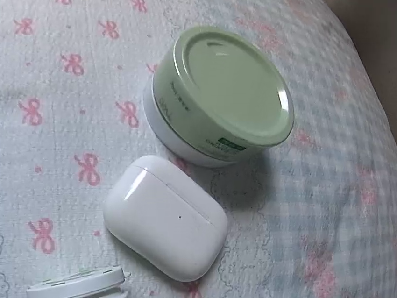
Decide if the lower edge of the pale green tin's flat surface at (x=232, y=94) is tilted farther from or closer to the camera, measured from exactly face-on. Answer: Closer to the camera
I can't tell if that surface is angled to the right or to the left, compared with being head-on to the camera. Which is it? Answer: To the right
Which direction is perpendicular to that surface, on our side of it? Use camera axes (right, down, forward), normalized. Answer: [0.47, -0.34, -0.81]
